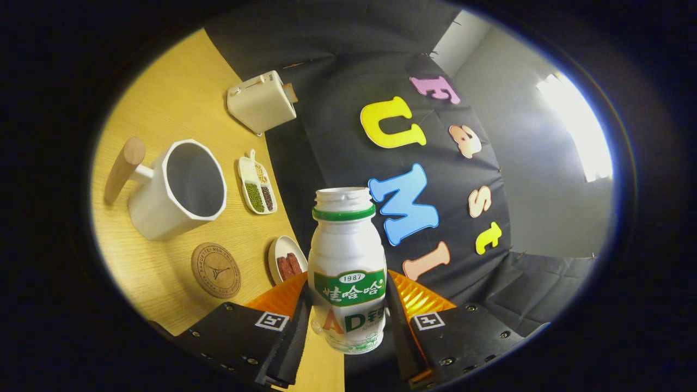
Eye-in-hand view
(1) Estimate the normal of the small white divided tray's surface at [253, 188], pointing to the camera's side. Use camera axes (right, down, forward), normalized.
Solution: (0.89, -0.45, 0.02)
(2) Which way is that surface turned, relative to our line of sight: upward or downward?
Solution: Up
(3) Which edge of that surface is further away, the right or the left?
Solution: Right
